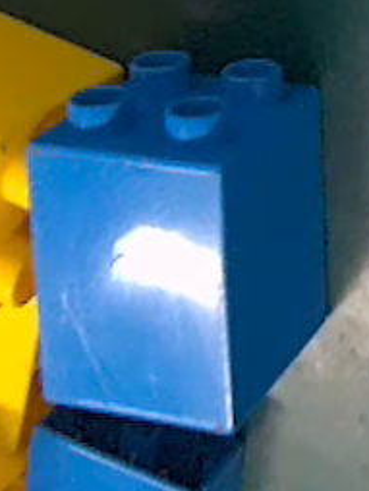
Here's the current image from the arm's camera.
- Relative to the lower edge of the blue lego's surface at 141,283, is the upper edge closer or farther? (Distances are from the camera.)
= Closer.
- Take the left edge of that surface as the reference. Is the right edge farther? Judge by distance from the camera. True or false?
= False.
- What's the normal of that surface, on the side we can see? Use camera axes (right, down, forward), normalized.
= x=-0.49, y=0.41, z=-0.77
